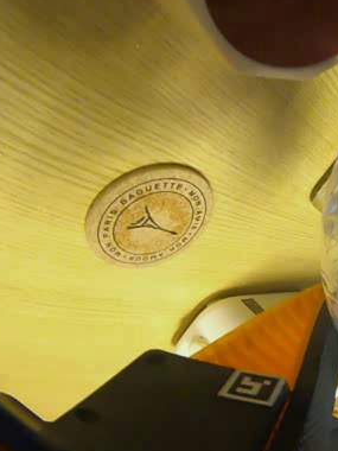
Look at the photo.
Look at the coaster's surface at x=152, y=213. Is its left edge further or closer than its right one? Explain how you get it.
Normal (right, down, forward): x=0.52, y=0.57, z=-0.64
Result: closer
